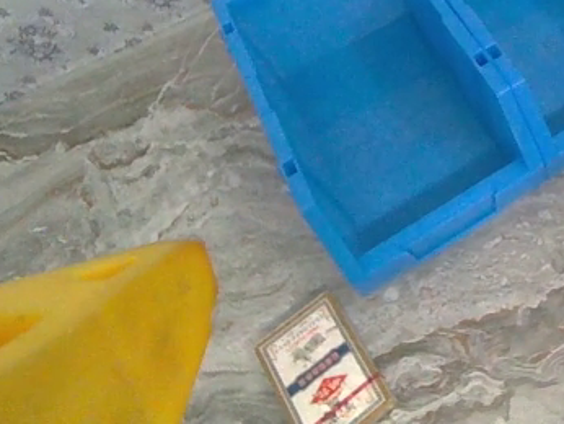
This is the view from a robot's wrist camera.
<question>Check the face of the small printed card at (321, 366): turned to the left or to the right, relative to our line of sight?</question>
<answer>To the left.</answer>
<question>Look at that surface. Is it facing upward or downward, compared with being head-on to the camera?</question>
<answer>Upward.</answer>
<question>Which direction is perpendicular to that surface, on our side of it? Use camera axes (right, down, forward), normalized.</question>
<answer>[-0.39, -0.37, -0.85]</answer>
